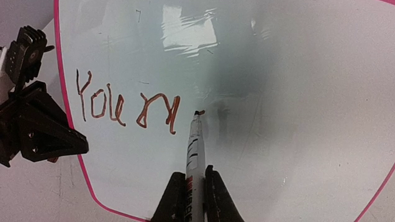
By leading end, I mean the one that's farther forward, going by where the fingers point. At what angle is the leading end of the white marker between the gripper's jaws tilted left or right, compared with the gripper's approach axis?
1° right
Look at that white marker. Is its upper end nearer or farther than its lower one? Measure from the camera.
farther
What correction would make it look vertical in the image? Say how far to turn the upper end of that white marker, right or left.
turn it 1° left
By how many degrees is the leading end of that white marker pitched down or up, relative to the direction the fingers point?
17° down
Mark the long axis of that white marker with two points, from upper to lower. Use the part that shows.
(196, 110) and (195, 221)
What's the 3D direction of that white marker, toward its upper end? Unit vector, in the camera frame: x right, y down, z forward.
[0.00, -0.33, 0.94]
